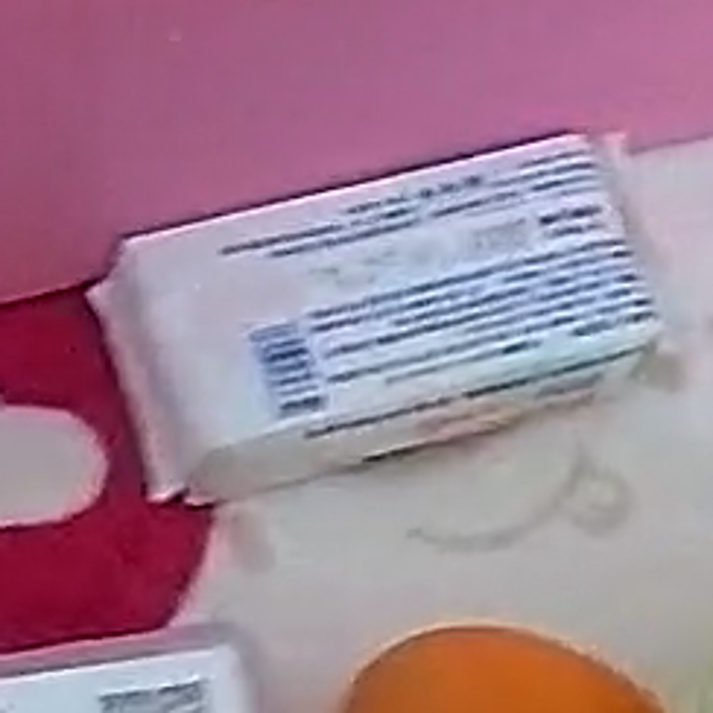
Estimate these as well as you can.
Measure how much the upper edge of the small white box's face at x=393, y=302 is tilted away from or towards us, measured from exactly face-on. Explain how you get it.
Normal (right, down, forward): x=0.07, y=-0.44, z=-0.90
Result: 28° away.
